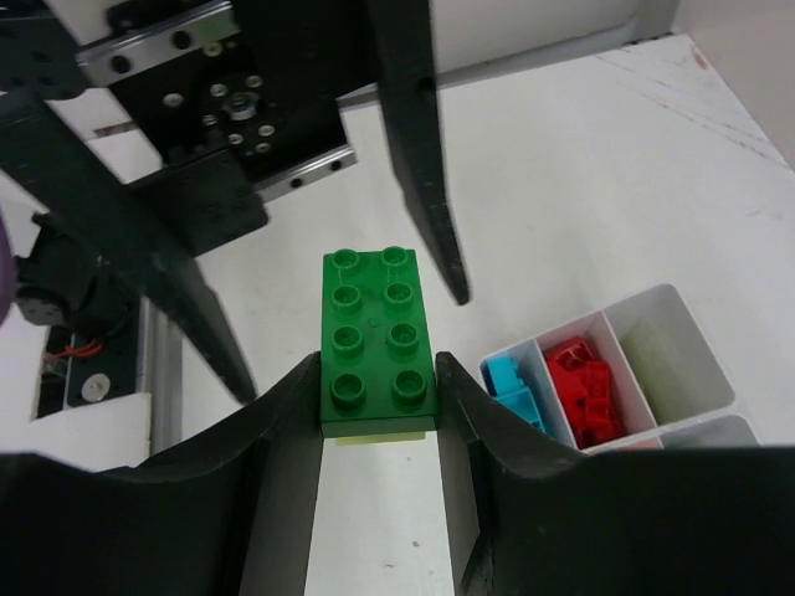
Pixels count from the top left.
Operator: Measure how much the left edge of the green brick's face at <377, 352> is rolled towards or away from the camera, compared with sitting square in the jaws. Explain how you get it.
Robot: Normal (right, down, forward): x=-0.03, y=-0.67, z=-0.74
Line between the fingertips: x=1.00, y=-0.01, z=-0.01
Result: 1 degree away from the camera
